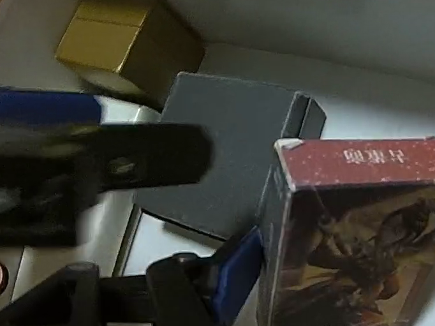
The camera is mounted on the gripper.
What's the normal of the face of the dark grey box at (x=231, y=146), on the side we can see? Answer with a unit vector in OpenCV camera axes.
[-0.45, -0.31, -0.84]

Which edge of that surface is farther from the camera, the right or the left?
Left

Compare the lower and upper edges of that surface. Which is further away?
Upper

